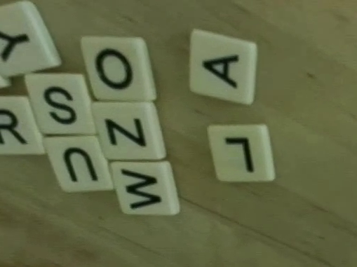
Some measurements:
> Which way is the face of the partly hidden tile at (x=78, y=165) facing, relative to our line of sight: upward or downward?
Down
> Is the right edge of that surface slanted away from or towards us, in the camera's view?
Towards
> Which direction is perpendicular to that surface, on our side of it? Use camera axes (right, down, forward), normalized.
(-0.44, 0.21, -0.87)
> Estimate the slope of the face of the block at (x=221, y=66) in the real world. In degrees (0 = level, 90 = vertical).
2°
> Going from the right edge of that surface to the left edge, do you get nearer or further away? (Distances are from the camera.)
Further away
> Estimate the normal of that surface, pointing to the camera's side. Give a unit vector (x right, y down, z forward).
(-0.41, 0.22, -0.89)
